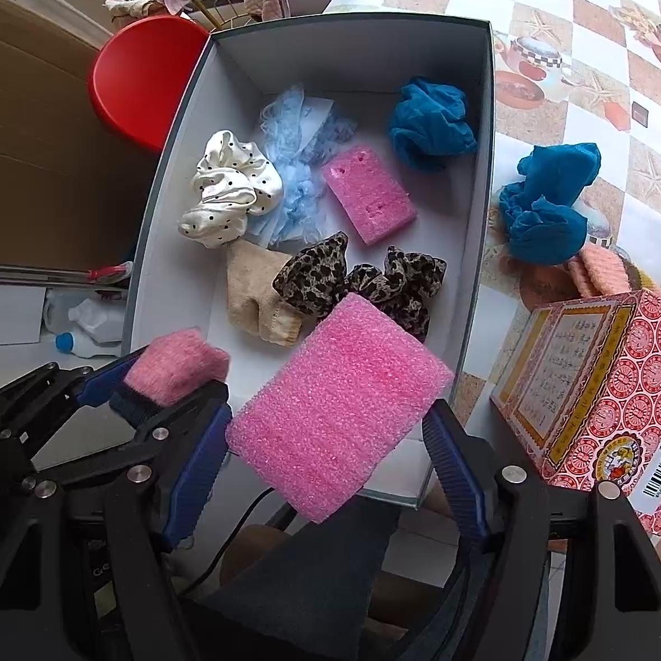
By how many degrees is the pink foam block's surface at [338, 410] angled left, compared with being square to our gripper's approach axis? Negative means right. 12
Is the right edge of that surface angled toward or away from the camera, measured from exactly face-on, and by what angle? toward the camera by 8 degrees
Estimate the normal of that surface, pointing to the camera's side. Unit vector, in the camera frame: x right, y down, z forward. x=-0.16, y=-0.26, z=-0.95
